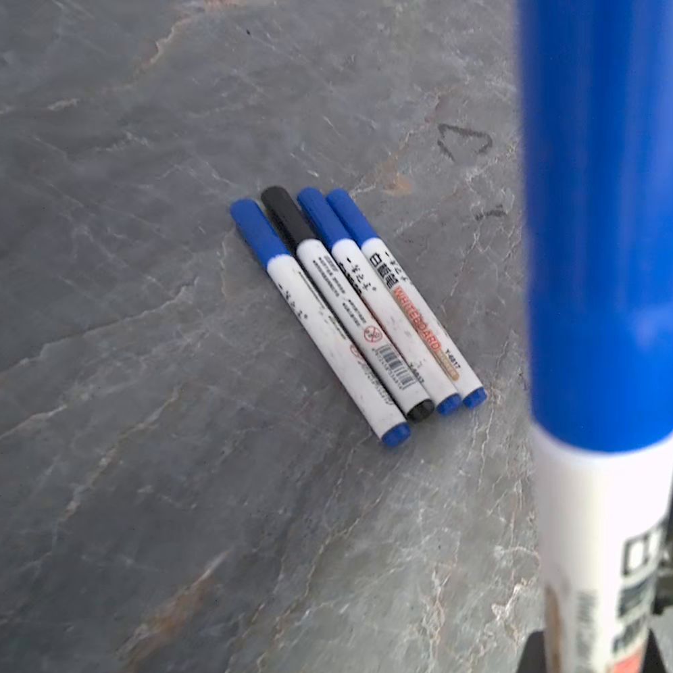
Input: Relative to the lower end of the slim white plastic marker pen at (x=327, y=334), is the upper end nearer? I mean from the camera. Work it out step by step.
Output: Ends: upper (x=237, y=201); lower (x=401, y=443)
Axis, lower to upper (right, down, forward): x=-0.48, y=-0.76, z=0.44
Result: no
